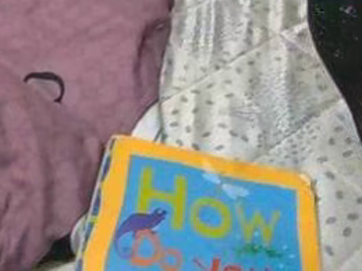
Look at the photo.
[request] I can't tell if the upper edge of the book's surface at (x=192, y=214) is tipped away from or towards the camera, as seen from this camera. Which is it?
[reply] Away
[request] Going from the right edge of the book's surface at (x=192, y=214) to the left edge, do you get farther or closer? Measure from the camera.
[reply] Closer
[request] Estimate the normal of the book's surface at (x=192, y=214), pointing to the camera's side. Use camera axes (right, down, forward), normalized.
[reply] (0.12, -0.63, -0.77)
